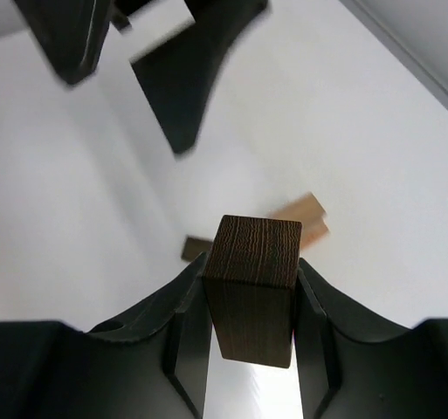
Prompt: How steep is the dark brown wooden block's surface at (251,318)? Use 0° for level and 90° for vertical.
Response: 67 deg

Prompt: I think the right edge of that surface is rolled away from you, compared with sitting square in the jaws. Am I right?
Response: Nope

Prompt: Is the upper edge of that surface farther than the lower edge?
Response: Nope

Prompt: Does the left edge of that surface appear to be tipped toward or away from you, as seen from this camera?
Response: Away

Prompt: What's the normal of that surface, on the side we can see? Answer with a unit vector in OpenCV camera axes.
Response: (-0.25, 0.65, -0.71)

